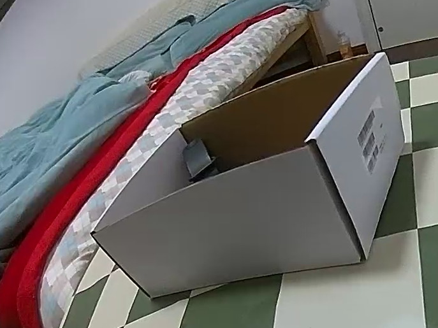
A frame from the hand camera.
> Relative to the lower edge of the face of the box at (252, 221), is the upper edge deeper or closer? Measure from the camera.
closer
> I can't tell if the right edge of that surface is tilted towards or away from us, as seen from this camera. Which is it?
towards us
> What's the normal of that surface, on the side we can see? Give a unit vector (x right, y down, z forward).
x=-0.43, y=0.56, z=-0.70
